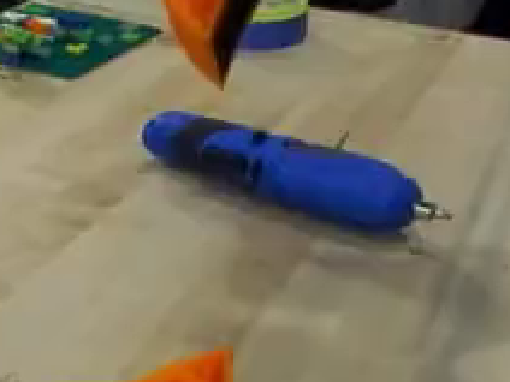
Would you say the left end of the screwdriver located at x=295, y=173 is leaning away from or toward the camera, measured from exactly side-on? away from the camera
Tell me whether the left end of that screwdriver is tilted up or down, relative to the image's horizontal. up
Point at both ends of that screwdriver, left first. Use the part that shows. x=144, y=127 and x=448, y=218
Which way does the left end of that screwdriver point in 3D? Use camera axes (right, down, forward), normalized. [-0.85, -0.27, 0.46]
